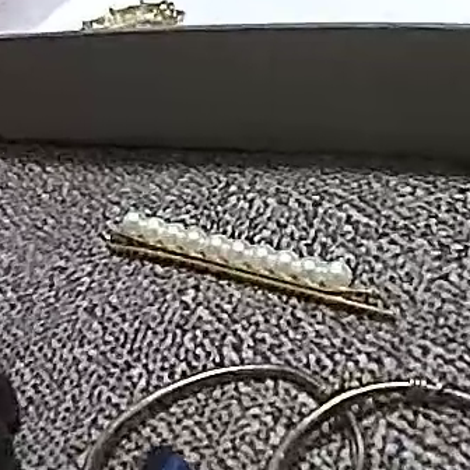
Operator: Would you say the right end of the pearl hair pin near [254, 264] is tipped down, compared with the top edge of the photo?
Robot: yes
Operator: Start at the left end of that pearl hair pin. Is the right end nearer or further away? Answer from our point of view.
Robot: nearer
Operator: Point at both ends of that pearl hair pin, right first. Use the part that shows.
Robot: [400, 301] and [109, 227]
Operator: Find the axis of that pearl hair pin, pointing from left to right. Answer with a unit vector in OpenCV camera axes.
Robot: (0.84, 0.20, -0.50)
